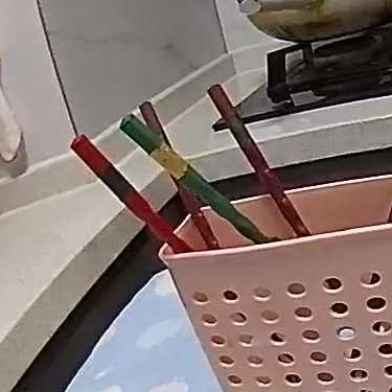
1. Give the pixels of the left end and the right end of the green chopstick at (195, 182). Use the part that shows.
(123, 118) and (268, 247)
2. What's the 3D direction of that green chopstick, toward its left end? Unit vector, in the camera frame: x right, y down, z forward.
(-0.72, -0.61, -0.33)
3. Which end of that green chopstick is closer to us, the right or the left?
The left end
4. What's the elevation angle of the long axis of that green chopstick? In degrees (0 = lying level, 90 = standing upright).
62 degrees
